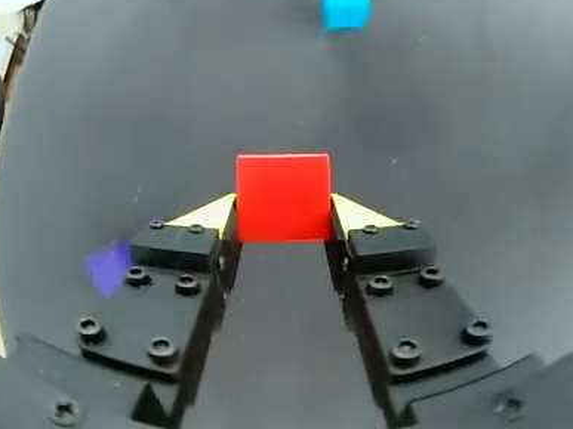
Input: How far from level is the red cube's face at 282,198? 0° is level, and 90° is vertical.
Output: 6 degrees
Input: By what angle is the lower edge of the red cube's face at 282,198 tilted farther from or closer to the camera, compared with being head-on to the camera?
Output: farther from the camera by 4 degrees
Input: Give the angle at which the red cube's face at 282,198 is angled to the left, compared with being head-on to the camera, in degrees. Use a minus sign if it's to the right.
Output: 2
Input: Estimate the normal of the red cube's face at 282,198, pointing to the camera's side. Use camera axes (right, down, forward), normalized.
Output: [-0.01, 0.12, -0.99]
